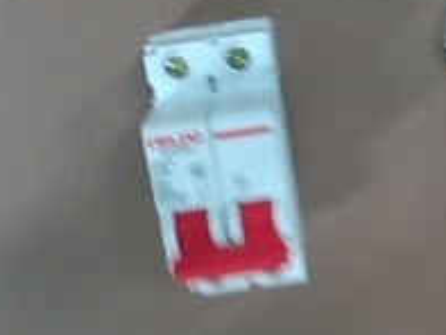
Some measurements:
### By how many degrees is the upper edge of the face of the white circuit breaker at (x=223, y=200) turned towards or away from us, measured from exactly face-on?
13 degrees towards

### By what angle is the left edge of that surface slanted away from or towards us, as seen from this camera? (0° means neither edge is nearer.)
4 degrees away

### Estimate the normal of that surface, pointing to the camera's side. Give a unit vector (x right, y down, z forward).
(-0.07, 0.19, -0.98)

